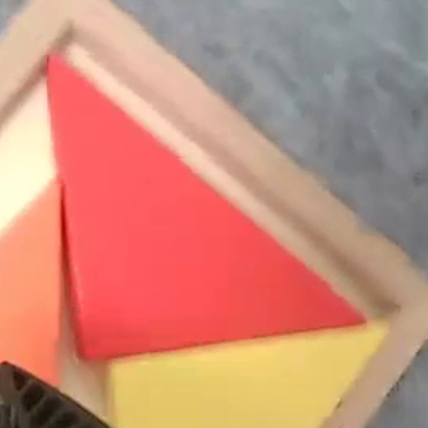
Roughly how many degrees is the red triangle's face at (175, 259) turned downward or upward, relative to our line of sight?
3 degrees up

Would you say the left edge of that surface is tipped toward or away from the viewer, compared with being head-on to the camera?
toward

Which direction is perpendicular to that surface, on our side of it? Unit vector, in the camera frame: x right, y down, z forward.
x=0.36, y=-0.11, z=-0.93

